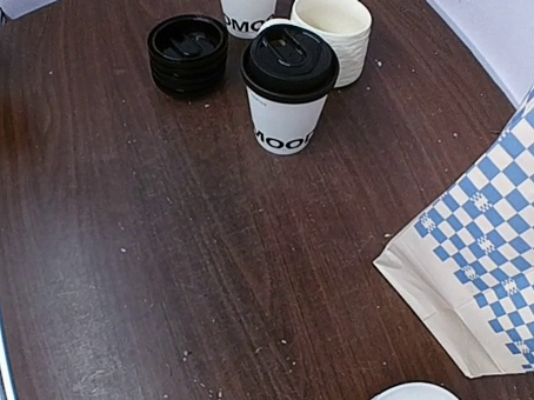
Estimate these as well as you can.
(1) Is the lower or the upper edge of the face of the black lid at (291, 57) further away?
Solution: upper
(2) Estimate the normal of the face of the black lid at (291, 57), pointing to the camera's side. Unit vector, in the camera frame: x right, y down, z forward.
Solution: [0.05, -0.40, -0.92]
